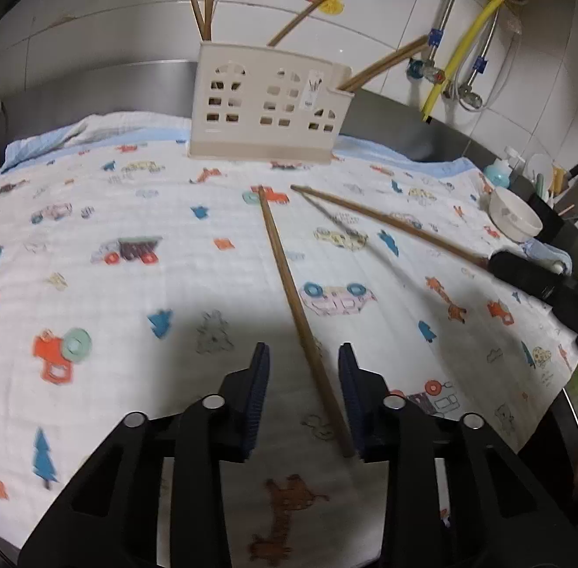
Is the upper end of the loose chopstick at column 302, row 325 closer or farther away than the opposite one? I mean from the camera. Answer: farther away
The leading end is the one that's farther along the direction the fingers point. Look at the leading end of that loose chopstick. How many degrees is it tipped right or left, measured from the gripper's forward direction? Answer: left by 20°
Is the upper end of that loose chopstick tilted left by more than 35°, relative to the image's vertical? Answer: nope
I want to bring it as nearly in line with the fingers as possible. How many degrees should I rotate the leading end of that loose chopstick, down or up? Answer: turn it down by 37°
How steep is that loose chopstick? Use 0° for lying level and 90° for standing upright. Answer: 0°
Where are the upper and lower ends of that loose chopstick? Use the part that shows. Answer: column 258, row 191 and column 348, row 457
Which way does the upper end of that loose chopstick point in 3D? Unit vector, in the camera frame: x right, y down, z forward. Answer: x=-0.25, y=-0.76, z=0.60
